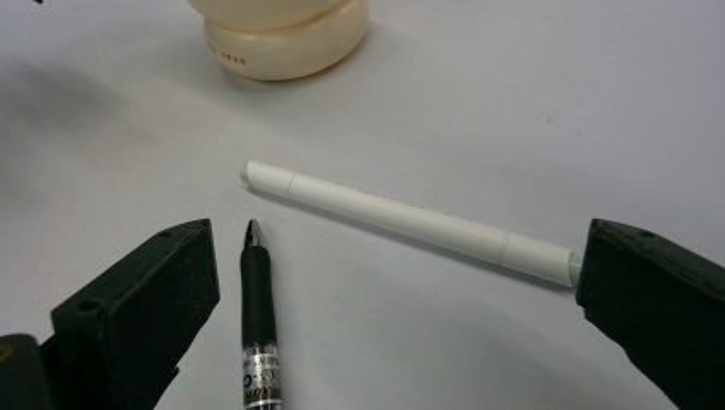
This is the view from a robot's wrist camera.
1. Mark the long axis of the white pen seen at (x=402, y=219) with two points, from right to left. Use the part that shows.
(x=580, y=272) and (x=242, y=171)
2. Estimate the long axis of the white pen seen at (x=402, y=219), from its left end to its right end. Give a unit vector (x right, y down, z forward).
[0.91, 0.27, -0.33]
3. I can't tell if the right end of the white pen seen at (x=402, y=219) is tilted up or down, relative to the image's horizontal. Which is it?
down
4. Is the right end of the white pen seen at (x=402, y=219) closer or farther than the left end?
closer
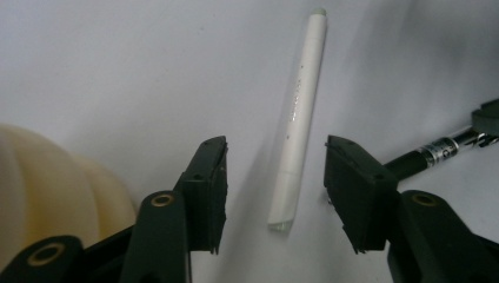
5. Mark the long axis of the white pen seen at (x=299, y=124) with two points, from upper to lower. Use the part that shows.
(x=321, y=8) and (x=278, y=231)
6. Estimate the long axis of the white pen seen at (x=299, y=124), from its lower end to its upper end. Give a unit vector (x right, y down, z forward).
[0.24, -0.90, 0.36]
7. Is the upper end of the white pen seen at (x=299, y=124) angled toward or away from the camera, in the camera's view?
away
